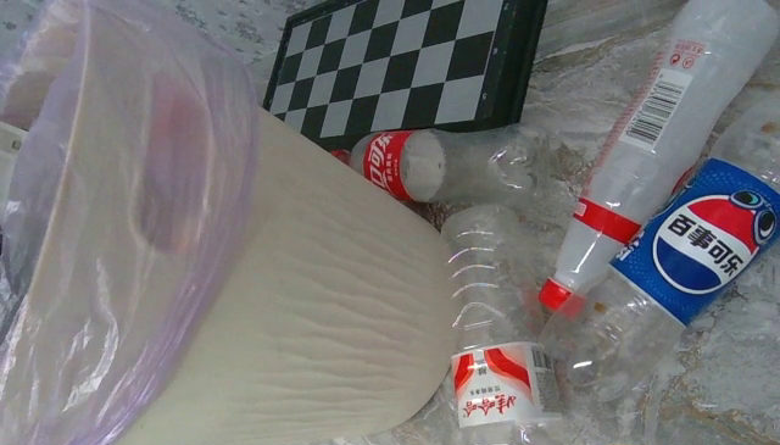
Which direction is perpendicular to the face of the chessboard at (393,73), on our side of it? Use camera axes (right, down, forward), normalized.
x=-0.64, y=-0.31, z=-0.70

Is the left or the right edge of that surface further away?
the left edge

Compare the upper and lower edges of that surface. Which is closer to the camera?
the lower edge

